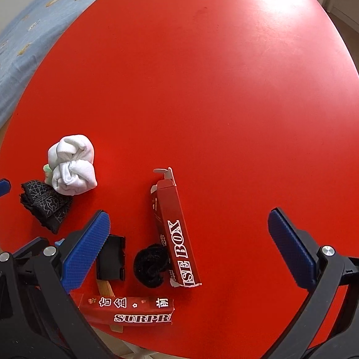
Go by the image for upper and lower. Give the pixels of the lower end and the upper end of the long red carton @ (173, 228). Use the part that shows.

(189, 287) and (159, 168)

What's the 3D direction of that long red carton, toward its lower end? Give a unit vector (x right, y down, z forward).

[0.23, 0.94, -0.24]

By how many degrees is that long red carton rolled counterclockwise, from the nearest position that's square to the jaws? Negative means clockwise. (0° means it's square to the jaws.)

17

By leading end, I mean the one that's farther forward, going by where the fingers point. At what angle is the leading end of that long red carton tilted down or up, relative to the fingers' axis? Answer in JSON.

{"direction": "up", "degrees": 55}

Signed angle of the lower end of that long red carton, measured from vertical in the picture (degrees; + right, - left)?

14

